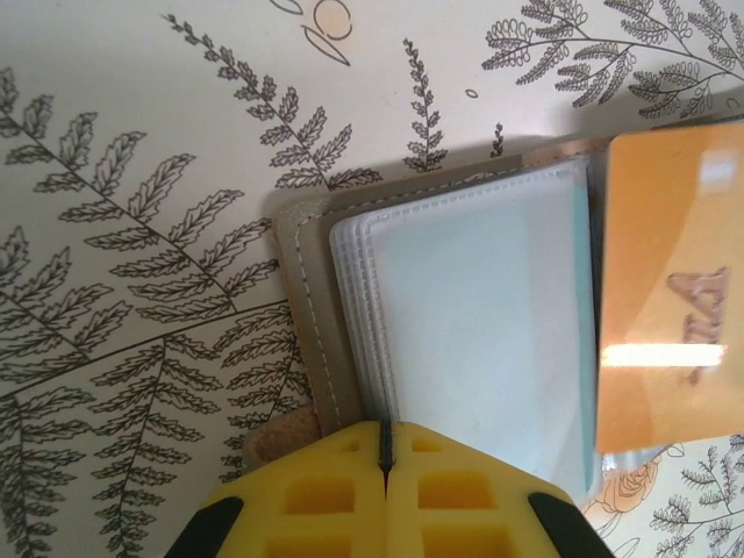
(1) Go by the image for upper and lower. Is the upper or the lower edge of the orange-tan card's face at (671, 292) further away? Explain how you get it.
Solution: Normal (right, down, forward): [0.08, 0.27, -0.96]
Result: The lower edge
